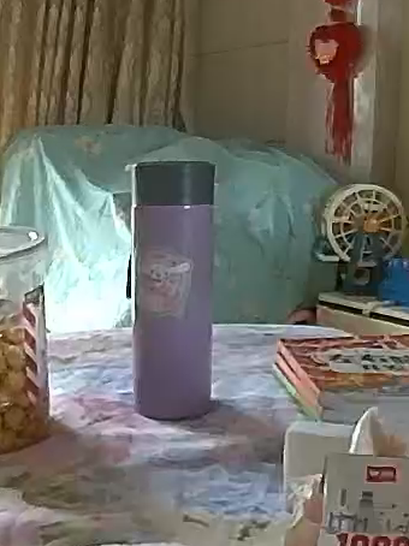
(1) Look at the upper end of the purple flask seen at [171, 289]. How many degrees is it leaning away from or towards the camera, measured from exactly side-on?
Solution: 11° towards
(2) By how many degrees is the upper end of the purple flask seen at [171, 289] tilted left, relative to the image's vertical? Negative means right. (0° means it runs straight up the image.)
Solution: 0
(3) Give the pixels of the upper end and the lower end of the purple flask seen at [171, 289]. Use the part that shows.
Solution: [174, 160] and [172, 419]
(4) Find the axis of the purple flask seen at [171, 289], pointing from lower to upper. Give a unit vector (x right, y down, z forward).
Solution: [0.01, -0.99, -0.16]
